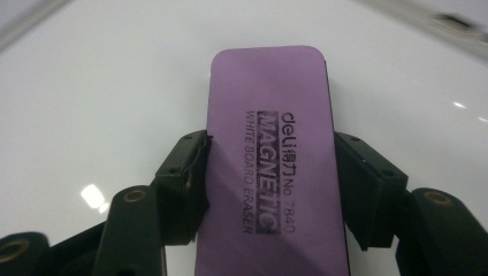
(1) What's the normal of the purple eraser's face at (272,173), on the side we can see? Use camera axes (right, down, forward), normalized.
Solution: (-0.12, -0.30, -0.95)
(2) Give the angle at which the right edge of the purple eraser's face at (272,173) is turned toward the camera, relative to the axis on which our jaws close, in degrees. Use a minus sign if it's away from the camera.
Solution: 7
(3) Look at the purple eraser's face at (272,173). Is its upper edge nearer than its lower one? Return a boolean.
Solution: false
